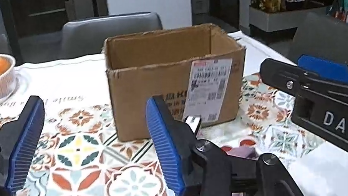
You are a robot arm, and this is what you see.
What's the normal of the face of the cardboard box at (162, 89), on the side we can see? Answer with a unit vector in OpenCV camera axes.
x=0.27, y=0.57, z=-0.78
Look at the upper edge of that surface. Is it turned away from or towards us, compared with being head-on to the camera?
towards us
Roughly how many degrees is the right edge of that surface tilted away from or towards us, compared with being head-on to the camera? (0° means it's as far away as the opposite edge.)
away from us by 16 degrees
